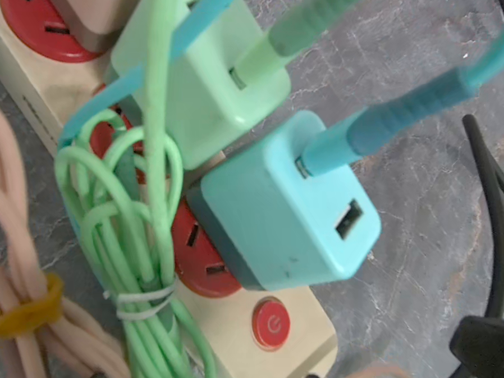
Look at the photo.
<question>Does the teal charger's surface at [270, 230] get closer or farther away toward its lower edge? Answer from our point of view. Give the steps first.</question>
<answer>Normal (right, down, forward): x=-0.58, y=0.49, z=-0.65
Result: farther away</answer>
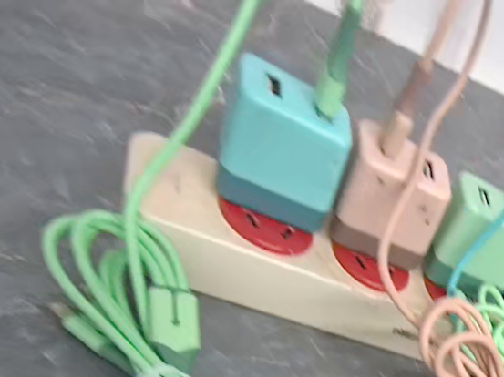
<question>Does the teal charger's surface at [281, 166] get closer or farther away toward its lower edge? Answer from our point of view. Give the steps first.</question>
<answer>Normal (right, down, forward): x=-0.10, y=0.57, z=-0.82
Result: farther away</answer>
